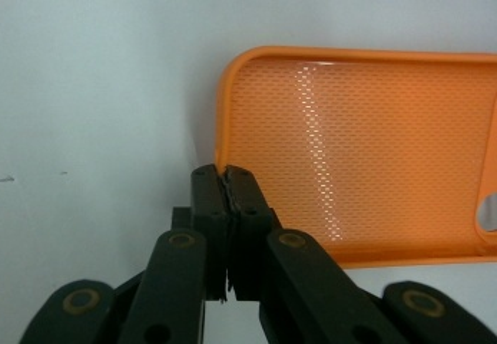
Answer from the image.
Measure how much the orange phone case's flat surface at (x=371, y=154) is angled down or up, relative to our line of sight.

down by 16 degrees

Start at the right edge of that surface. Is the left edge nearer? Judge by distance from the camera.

yes

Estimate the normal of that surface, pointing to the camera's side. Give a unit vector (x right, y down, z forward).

(0.28, 0.27, -0.92)

